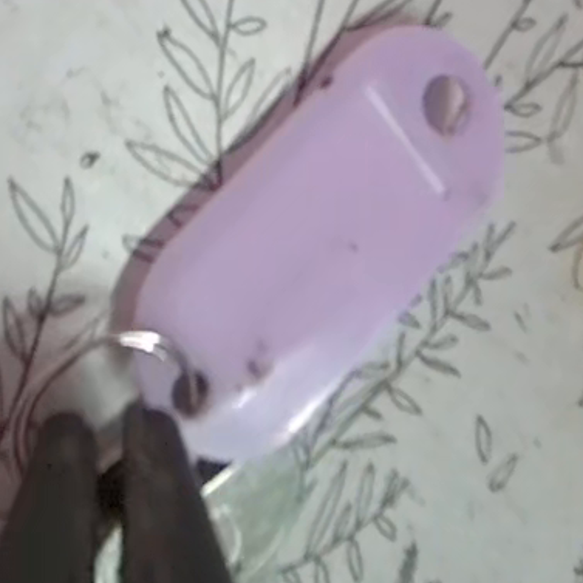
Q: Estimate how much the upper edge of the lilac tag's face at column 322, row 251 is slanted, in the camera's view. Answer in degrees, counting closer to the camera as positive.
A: 17
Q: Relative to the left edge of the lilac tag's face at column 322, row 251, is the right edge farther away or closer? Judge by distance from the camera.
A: farther away
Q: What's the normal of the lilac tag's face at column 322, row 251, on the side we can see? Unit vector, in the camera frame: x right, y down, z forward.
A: x=0.53, y=0.27, z=-0.80
